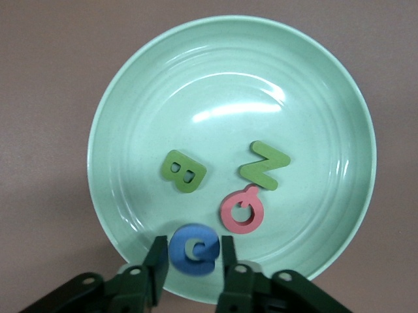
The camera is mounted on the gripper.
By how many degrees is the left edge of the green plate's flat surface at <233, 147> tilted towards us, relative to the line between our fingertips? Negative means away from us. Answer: 2
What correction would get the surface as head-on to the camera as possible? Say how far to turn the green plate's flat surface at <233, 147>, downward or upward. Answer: Turn it up by 1°
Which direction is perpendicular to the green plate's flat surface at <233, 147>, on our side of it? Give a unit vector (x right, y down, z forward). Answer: (0.04, 0.06, -1.00)
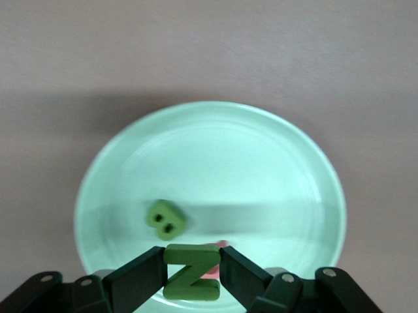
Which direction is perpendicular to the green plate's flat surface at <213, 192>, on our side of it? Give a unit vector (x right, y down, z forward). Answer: (0.01, 0.27, -0.96)
